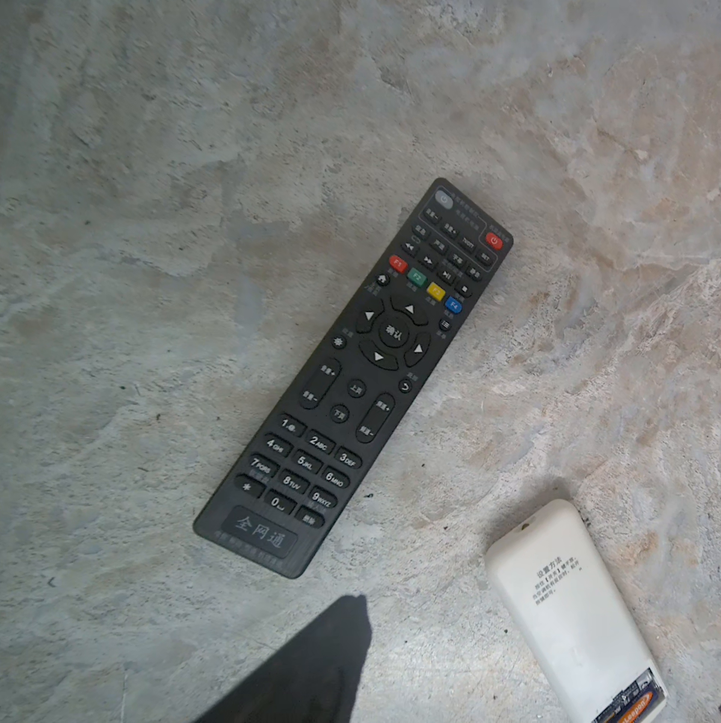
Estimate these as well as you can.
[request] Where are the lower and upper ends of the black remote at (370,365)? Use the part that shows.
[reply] (243,560) and (476,202)
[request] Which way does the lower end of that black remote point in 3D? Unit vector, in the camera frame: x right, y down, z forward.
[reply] [-0.54, 0.84, 0.01]
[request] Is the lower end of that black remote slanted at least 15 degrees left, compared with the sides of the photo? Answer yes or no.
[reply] Yes
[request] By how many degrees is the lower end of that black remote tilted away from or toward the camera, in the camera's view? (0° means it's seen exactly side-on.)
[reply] 0 degrees
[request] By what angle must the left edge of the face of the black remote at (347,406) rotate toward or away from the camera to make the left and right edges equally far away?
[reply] Turn it 8 degrees toward the camera
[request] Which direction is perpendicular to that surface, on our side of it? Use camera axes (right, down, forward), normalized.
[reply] [-0.11, -0.06, -0.99]
